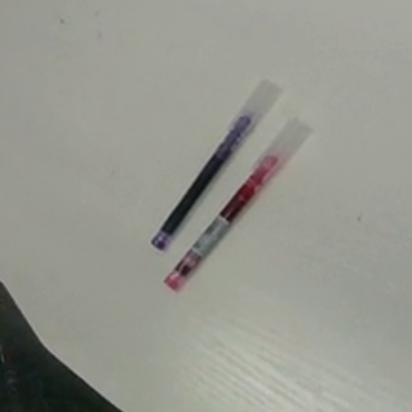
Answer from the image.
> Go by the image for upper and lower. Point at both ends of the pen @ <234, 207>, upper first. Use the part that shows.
<303, 123> and <169, 287>
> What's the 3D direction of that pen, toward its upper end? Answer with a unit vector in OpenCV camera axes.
[0.61, -0.78, 0.12]
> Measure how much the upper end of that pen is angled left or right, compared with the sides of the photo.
39 degrees right
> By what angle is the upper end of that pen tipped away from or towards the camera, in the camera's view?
8 degrees away from the camera
